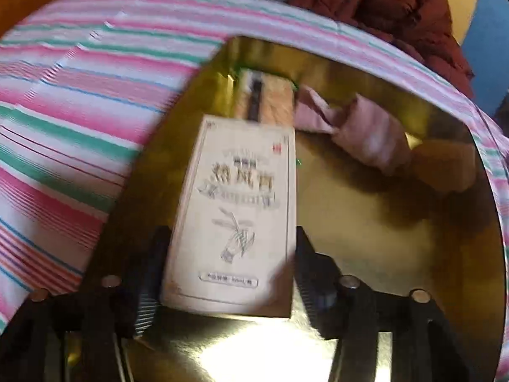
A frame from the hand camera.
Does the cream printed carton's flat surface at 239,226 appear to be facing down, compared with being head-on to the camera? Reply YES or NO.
NO
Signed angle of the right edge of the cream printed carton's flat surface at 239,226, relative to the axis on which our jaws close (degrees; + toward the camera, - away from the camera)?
-4
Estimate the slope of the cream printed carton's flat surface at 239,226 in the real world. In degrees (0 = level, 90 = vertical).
1°
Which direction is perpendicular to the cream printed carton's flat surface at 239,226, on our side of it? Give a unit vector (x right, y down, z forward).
(0.17, -0.47, -0.87)
